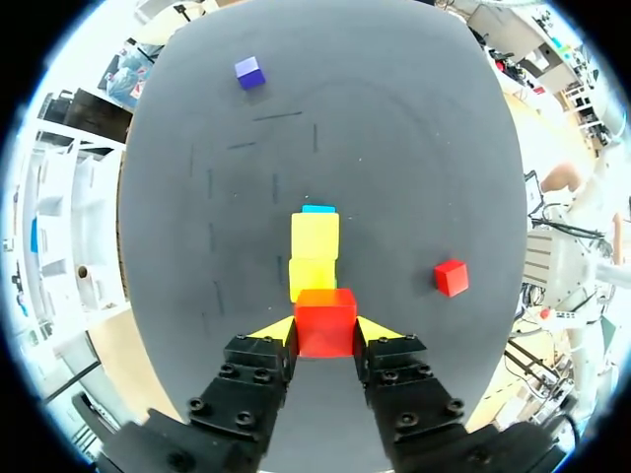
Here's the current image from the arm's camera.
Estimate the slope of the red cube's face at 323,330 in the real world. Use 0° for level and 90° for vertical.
1 deg
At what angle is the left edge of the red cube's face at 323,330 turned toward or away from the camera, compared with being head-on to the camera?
1 deg away
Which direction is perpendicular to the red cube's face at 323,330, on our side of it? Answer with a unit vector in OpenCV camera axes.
x=-0.06, y=0.03, z=-1.00
